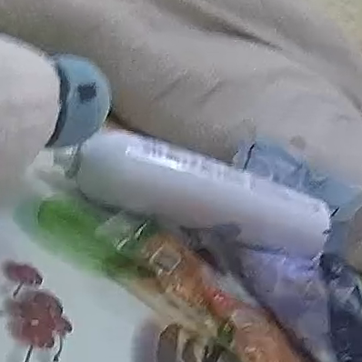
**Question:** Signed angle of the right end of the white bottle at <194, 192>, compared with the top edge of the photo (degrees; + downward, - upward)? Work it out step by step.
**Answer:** Ends: right <328, 235>; left <59, 156>
Result: 16

